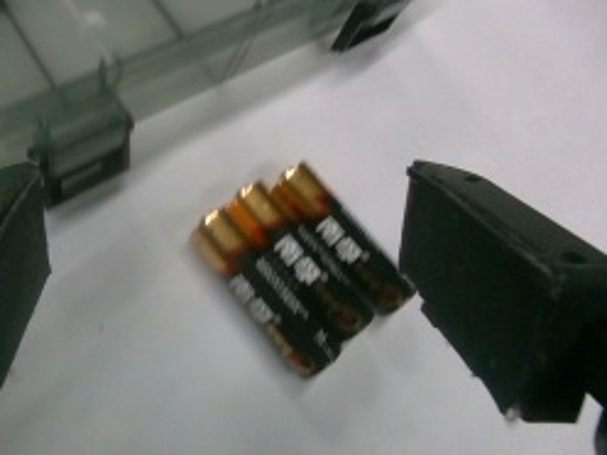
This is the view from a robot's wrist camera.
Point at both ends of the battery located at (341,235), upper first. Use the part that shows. (286,171) and (401,305)
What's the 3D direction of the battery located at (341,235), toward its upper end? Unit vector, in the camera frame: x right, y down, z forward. x=-0.64, y=-0.77, z=-0.03
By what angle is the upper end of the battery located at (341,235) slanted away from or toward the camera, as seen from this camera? 5 degrees toward
